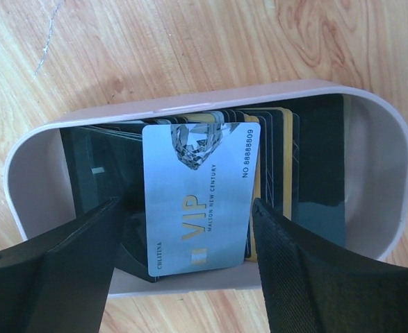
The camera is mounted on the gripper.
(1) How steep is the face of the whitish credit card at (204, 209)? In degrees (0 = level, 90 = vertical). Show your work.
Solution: Normal (right, down, forward): (0.20, 0.41, -0.89)
Up: (-0.04, 0.38, -0.92)
Result: 14 degrees.
